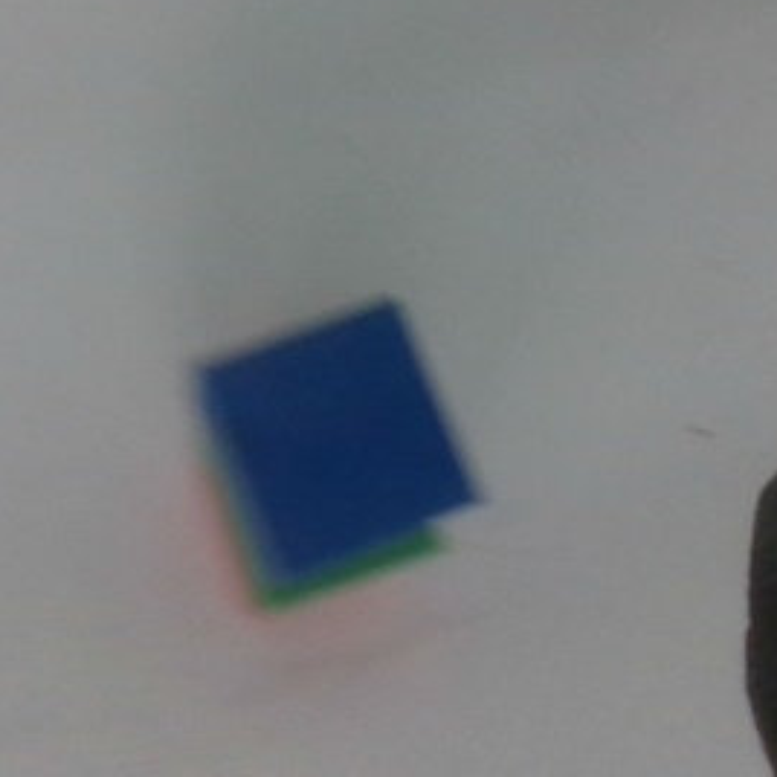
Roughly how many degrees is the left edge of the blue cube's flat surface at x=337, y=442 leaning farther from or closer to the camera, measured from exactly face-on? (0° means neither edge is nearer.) Closer to the camera by 6°
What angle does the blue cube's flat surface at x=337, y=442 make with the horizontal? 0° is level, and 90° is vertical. 3°
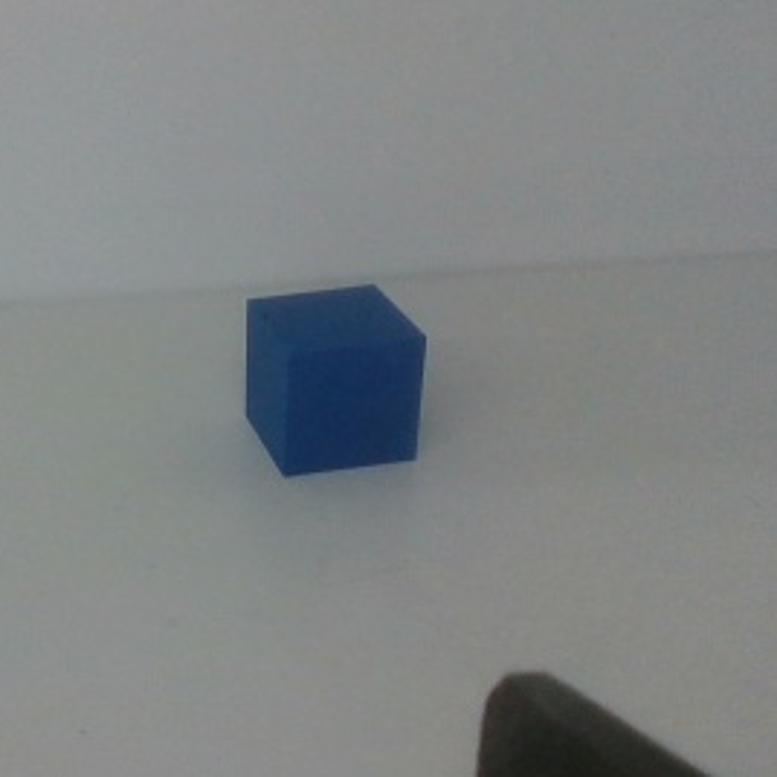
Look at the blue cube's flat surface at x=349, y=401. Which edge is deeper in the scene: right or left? The right edge
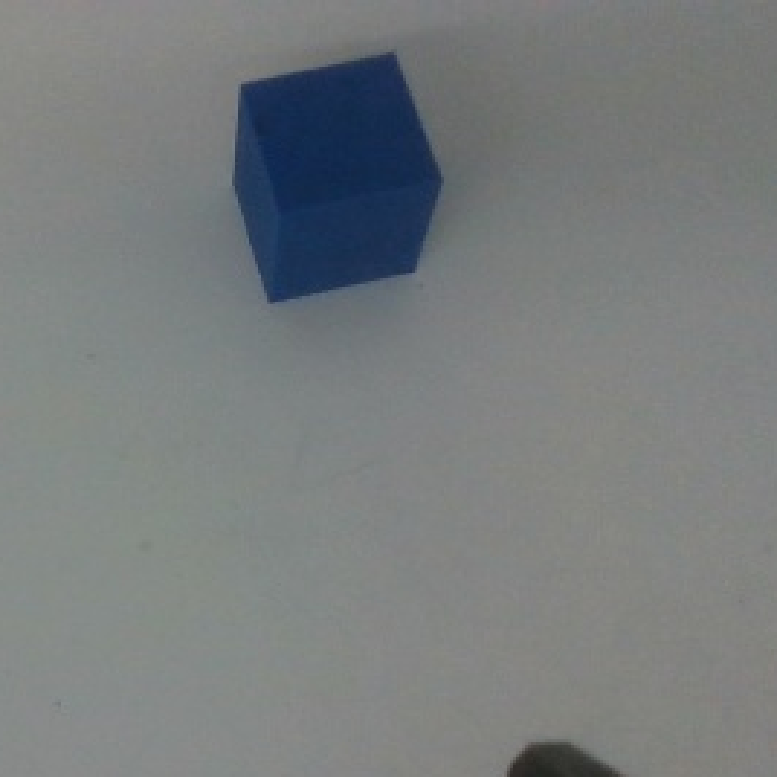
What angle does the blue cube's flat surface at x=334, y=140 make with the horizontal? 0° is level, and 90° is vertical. 3°
